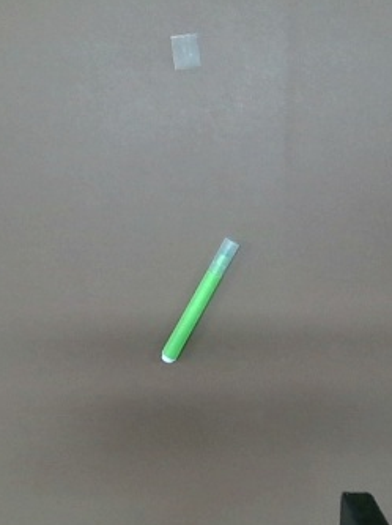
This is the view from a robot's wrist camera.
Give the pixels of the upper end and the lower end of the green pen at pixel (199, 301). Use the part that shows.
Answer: (232, 240) and (165, 361)
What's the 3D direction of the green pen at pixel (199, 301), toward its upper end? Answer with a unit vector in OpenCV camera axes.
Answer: x=0.48, y=-0.87, z=-0.11
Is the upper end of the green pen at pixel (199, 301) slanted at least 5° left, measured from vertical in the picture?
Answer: nope
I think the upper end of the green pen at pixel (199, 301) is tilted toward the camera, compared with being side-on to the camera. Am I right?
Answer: yep
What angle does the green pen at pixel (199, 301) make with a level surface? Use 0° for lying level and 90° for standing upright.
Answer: 2°
